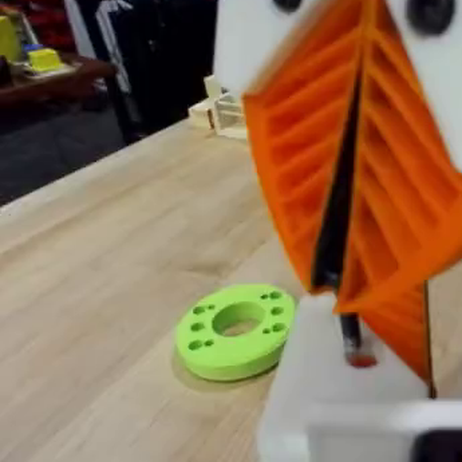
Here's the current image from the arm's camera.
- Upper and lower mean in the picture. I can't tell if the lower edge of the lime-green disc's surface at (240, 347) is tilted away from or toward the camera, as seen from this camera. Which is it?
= toward the camera
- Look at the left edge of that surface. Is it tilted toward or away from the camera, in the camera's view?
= away from the camera
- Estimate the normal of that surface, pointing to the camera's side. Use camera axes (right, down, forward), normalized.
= (-0.20, -0.83, -0.52)
